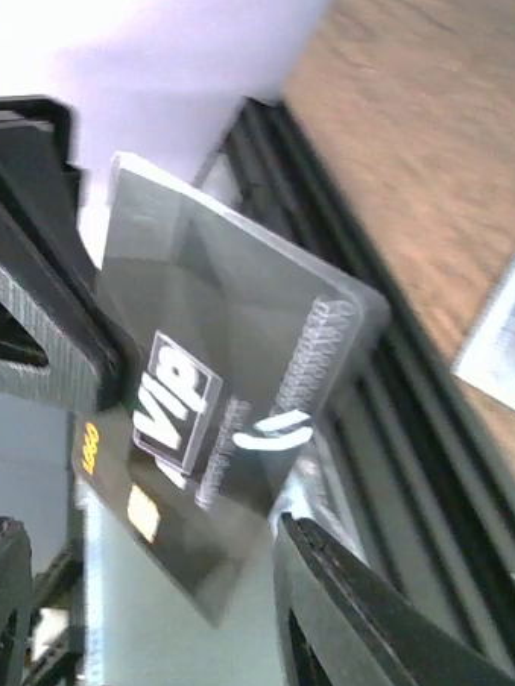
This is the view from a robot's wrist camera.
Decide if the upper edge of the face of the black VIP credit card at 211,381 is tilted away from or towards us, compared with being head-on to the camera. Towards
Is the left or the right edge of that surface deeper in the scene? Left
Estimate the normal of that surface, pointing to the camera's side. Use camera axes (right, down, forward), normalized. x=-0.62, y=0.29, z=-0.73
